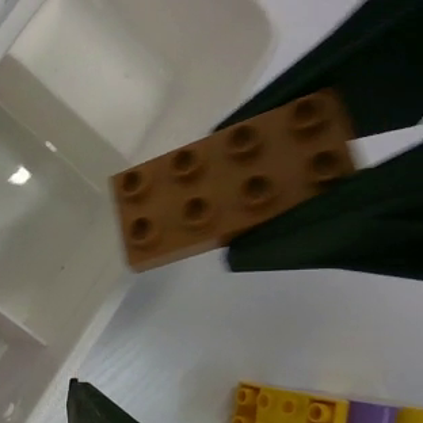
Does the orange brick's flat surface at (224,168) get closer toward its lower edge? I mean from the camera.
Yep.
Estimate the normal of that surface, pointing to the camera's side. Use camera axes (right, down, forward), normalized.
[-0.17, -0.32, -0.93]
